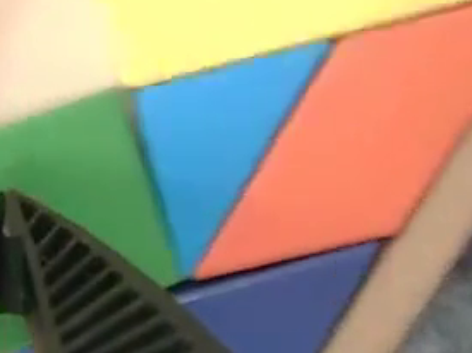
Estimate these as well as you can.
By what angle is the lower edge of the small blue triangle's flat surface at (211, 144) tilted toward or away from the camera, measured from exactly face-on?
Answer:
away by 7°
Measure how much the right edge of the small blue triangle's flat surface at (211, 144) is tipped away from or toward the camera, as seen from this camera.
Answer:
away by 7°
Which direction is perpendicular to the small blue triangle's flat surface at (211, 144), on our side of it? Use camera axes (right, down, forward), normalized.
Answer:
x=0.15, y=0.16, z=-0.98
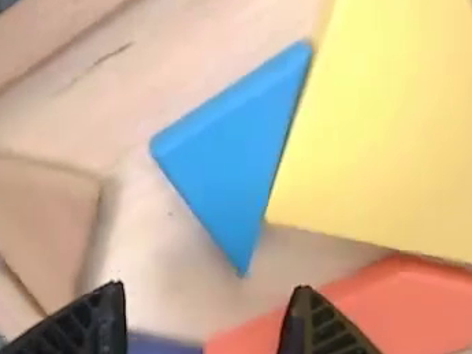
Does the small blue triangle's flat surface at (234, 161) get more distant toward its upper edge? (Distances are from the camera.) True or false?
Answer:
false
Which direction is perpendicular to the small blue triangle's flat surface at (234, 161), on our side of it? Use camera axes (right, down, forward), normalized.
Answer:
x=0.09, y=0.40, z=-0.91
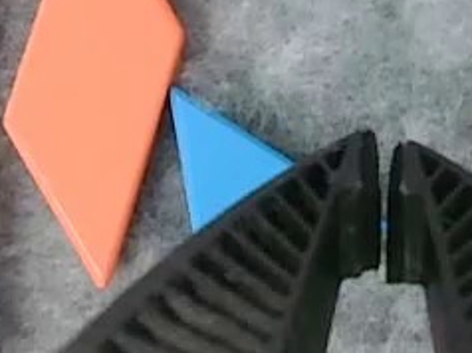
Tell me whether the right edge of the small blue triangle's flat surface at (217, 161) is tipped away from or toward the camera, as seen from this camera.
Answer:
toward
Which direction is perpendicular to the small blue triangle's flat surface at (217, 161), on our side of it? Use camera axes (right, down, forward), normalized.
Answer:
x=-0.18, y=0.06, z=-0.98
